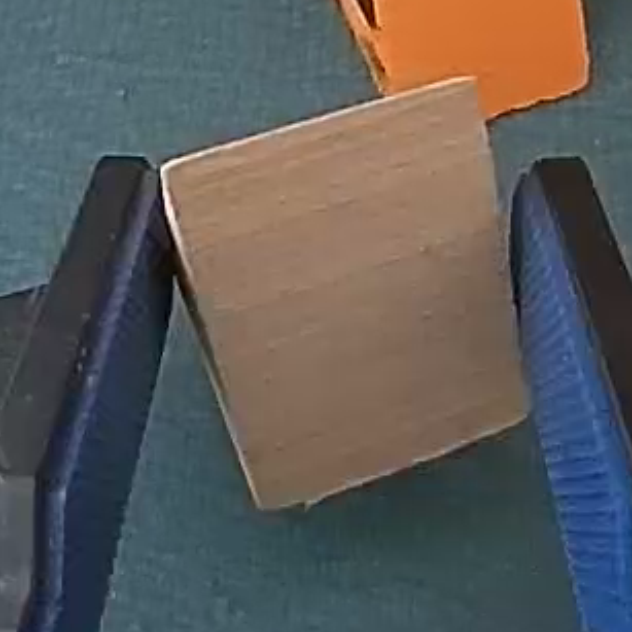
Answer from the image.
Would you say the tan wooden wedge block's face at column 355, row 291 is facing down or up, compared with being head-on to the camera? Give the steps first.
Normal (right, down, forward): (0.24, 0.45, -0.86)
Result: Down
